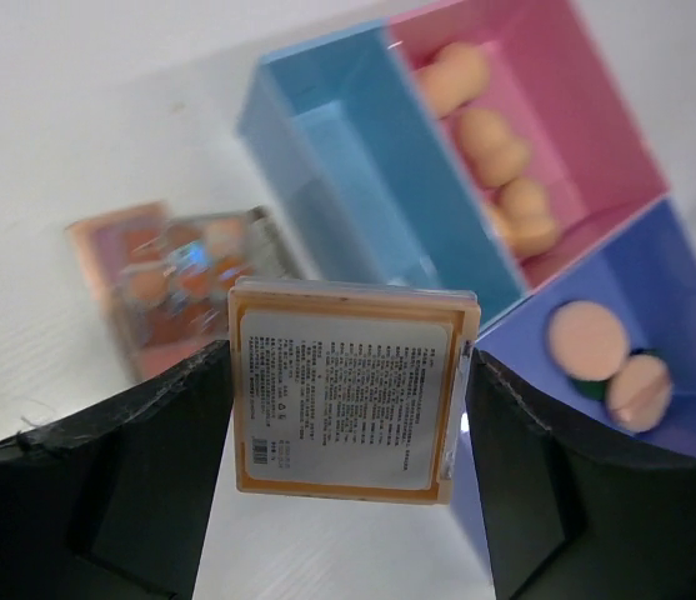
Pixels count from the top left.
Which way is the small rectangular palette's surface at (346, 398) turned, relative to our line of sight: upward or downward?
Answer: Downward.
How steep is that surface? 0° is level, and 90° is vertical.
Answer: 36°.
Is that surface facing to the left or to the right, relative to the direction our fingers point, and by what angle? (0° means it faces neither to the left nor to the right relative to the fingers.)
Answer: 2° to the right.
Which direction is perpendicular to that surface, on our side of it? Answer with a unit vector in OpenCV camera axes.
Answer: [-0.02, 0.35, -0.94]
